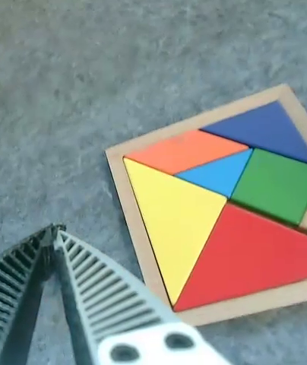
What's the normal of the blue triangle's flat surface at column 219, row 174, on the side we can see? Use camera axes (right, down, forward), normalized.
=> [-0.13, -0.38, -0.91]
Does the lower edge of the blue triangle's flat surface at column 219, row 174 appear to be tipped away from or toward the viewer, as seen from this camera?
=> Toward
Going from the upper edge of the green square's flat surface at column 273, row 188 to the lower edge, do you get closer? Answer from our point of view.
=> Yes
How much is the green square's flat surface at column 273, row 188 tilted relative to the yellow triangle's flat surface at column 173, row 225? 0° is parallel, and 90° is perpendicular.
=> 2°
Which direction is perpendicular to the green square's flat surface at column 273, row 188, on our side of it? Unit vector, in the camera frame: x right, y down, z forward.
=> [-0.13, -0.38, -0.92]
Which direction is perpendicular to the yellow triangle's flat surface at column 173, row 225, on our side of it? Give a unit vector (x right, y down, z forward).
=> [-0.14, -0.35, -0.93]
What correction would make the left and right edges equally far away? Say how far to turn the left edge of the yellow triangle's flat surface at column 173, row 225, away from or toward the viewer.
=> Turn it toward the viewer by 5°
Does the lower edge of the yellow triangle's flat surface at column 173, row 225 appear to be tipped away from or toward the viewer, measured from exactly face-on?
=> Toward
